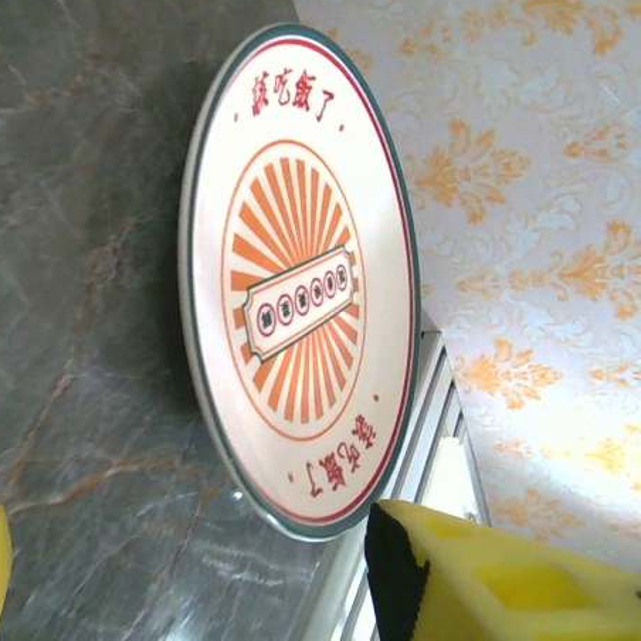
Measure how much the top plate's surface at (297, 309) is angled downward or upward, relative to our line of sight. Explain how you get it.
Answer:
Normal (right, down, forward): (0.88, -0.02, -0.47)
Result: 4° upward
